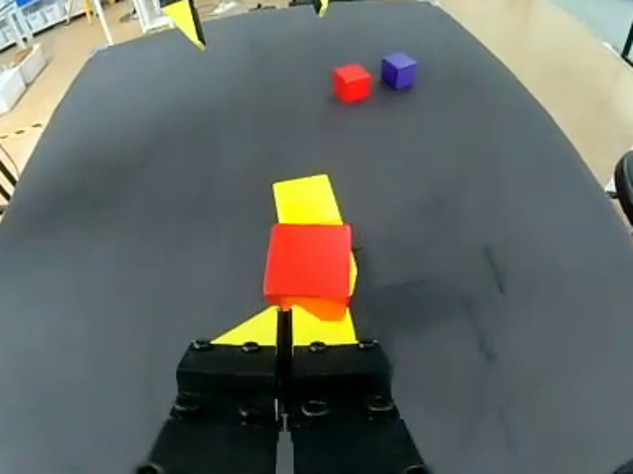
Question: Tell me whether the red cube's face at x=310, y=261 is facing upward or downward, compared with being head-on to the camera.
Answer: upward

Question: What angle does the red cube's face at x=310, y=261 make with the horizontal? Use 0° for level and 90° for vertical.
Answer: 3 degrees

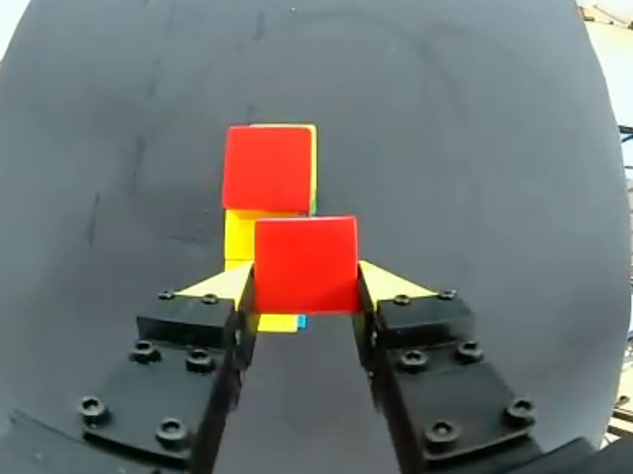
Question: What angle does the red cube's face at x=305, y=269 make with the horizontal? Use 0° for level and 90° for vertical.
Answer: 4 degrees

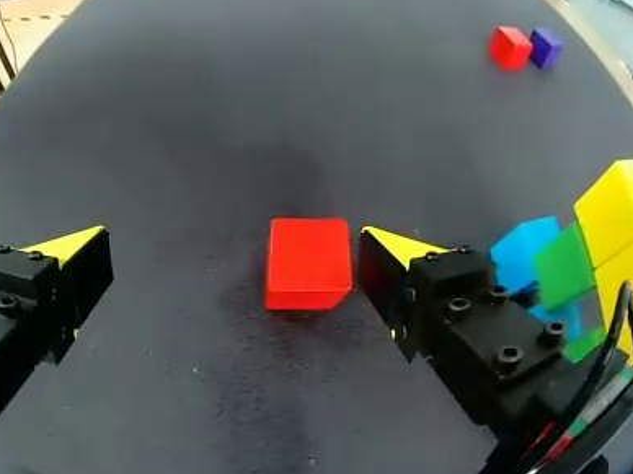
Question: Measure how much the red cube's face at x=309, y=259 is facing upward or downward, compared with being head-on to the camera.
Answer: upward by 19 degrees

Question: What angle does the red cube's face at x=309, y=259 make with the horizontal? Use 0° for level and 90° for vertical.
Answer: 3 degrees

